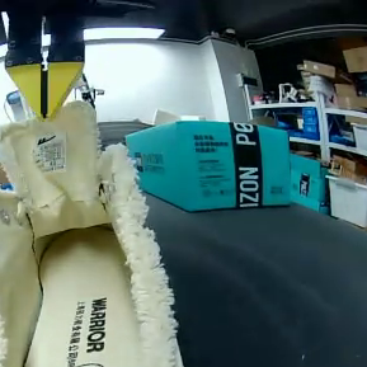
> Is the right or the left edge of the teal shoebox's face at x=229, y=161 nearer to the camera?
left
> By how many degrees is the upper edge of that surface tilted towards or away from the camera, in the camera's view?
towards by 4 degrees
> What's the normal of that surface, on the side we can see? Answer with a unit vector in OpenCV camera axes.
x=0.41, y=0.11, z=-0.91
